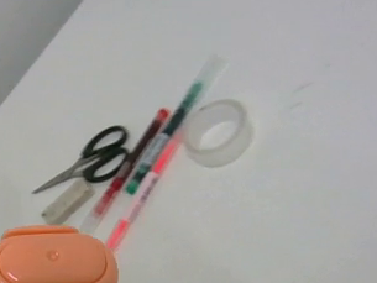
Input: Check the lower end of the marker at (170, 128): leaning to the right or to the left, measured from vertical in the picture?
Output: left
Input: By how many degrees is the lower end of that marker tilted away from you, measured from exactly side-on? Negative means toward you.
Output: -23
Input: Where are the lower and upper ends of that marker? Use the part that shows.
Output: (126, 191) and (219, 57)
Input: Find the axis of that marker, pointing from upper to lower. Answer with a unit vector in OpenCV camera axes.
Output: (-0.52, 0.76, -0.39)
